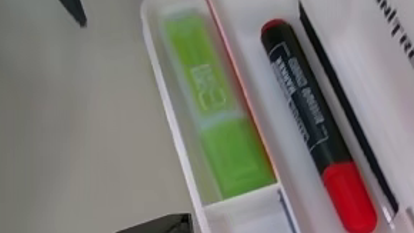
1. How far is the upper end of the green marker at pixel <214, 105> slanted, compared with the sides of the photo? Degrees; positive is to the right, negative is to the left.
-22
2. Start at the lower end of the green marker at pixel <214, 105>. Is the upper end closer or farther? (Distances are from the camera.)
Farther.
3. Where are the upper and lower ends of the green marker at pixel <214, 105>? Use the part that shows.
<178, 14> and <249, 192>
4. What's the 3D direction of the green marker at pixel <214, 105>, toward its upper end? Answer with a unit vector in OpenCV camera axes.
(-0.29, -0.76, 0.58)
